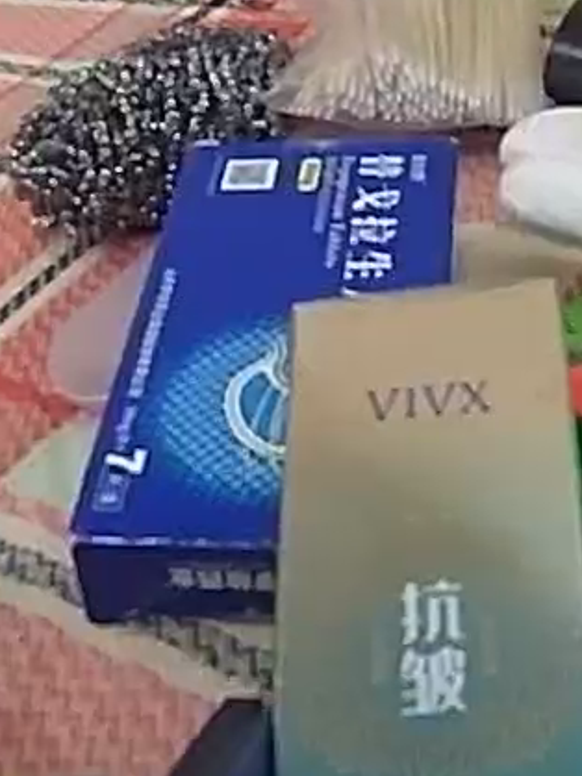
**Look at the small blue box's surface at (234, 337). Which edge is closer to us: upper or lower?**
lower

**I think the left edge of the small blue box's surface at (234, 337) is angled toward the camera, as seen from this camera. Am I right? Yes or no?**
no

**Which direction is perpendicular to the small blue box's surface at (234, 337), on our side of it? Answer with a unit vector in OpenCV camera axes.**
[-0.12, -0.74, -0.66]

